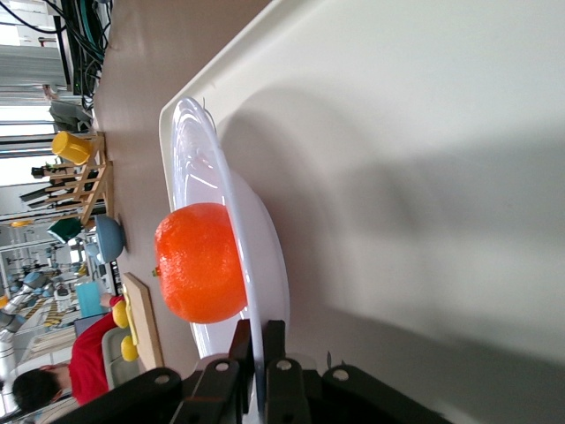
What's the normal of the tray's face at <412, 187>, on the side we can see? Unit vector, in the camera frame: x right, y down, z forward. [-0.84, 0.17, -0.52]
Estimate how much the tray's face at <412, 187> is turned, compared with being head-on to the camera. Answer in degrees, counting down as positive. 9
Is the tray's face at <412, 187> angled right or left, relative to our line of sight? Left.
